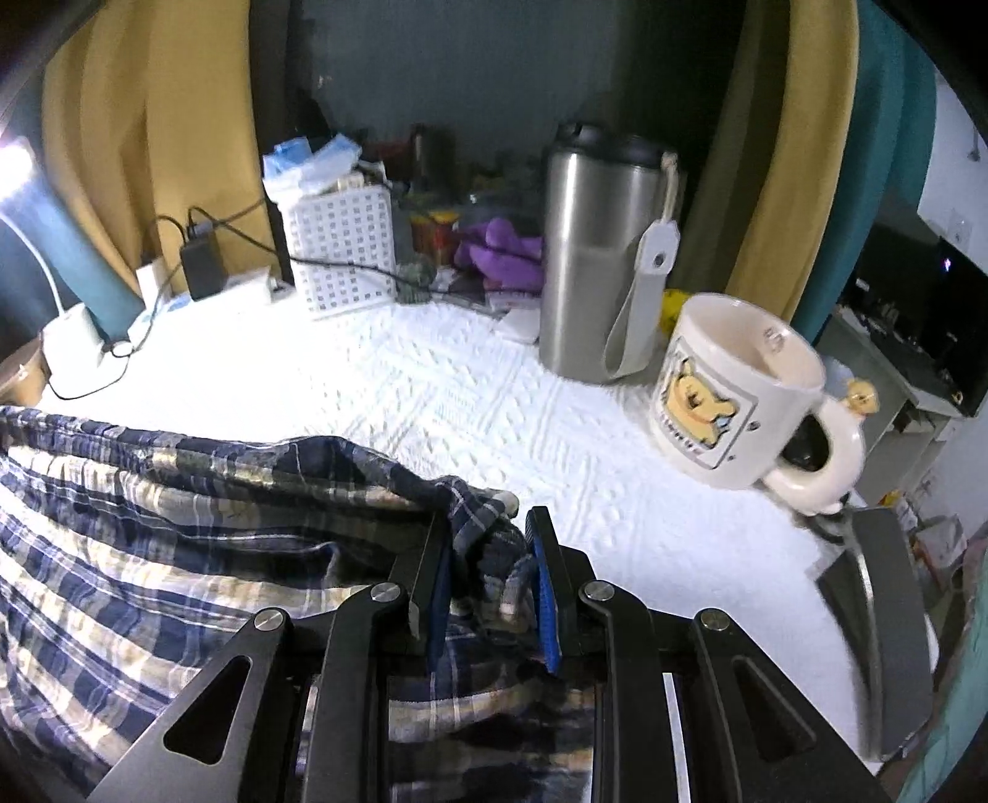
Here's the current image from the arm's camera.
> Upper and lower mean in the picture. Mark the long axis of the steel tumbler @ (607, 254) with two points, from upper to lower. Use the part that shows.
(613, 125) and (592, 385)
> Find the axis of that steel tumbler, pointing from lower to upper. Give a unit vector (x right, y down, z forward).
x=-0.04, y=-0.78, z=-0.62
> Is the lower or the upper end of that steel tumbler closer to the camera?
the upper end
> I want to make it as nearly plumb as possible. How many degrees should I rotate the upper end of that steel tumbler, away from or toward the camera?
turn it toward the camera by 1°
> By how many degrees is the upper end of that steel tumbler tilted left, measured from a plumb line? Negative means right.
5
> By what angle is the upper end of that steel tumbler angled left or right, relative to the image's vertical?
right by 5°
